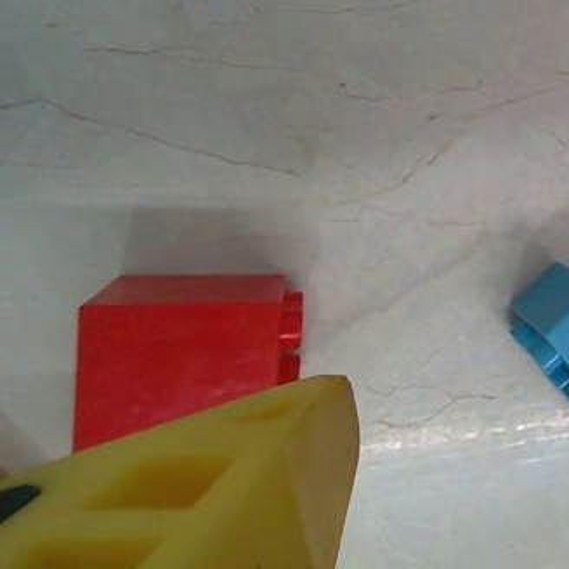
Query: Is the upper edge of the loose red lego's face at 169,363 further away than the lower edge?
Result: No
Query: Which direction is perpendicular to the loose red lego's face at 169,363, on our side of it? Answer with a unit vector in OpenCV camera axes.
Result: [-0.03, 0.19, -0.98]
